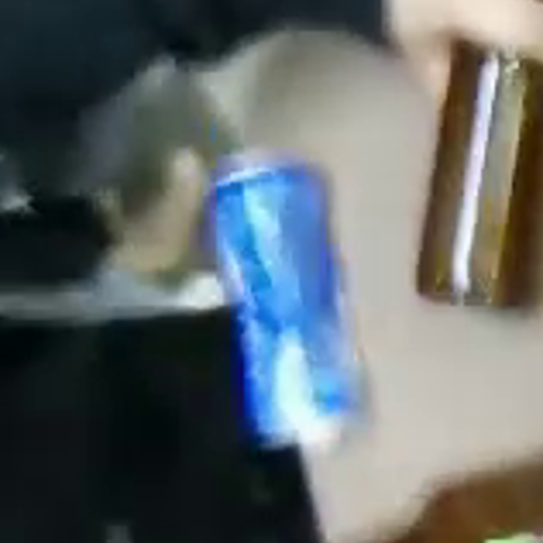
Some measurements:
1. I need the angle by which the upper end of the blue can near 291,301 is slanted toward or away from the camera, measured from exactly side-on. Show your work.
Ends: upper 266,153; lower 322,447
Axis, lower to upper (right, down, forward): x=-0.18, y=-0.98, z=0.10
Result: Away from the camera by 4°.
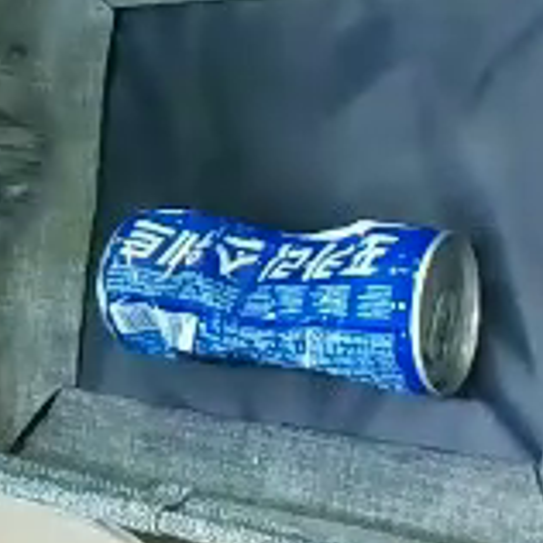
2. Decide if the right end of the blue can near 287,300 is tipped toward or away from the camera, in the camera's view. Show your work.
Ends: right 478,323; left 97,276
Axis, left to right (right, down, forward): x=0.84, y=0.09, z=-0.53
Result: Toward the camera.
